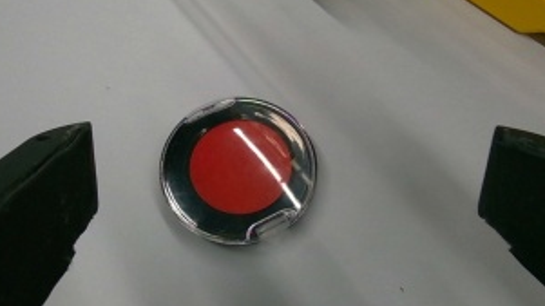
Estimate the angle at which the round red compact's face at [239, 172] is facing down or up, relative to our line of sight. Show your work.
Normal (right, down, forward): (0.05, -0.41, -0.91)
Result: up by 21 degrees
